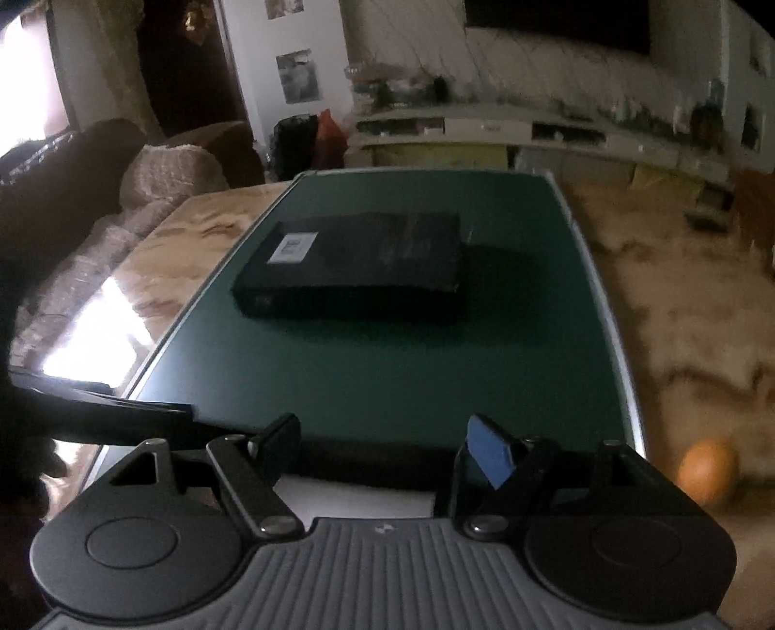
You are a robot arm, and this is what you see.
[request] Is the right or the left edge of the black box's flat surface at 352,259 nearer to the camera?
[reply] the right edge
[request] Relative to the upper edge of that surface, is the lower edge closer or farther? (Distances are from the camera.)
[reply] closer
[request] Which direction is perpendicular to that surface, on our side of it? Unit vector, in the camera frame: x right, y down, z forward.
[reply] x=-0.11, y=-0.72, z=-0.69
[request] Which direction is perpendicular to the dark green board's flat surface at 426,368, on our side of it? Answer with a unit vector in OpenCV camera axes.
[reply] x=-0.11, y=-0.72, z=-0.68
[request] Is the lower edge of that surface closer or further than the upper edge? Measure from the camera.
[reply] closer
